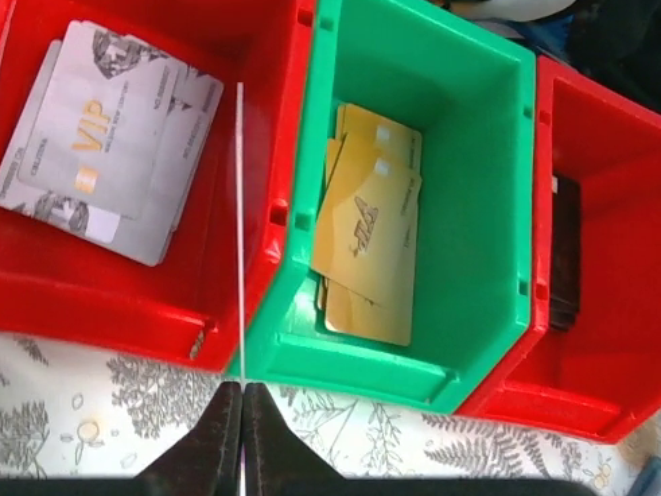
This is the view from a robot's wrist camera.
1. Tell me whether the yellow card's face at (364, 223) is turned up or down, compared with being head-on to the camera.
up
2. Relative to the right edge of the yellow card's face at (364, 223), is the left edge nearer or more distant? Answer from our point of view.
nearer
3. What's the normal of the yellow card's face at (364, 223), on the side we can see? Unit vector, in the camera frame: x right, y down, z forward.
x=0.50, y=-0.25, z=-0.83
